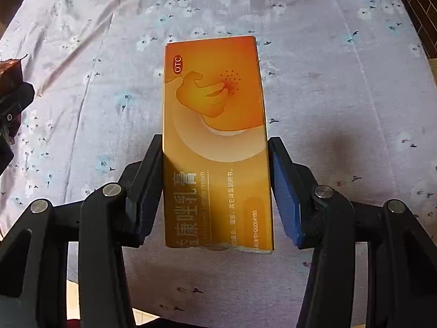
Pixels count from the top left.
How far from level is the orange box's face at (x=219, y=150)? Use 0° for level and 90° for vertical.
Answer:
15 degrees.
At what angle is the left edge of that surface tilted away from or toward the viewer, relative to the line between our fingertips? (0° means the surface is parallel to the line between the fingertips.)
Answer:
4 degrees away from the viewer.
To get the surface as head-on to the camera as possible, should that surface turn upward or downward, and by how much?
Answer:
Turn it 5 degrees downward.
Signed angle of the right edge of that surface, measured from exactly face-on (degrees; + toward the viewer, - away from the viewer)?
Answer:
3
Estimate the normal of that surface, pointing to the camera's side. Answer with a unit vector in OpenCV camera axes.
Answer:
x=-0.06, y=-0.03, z=-1.00
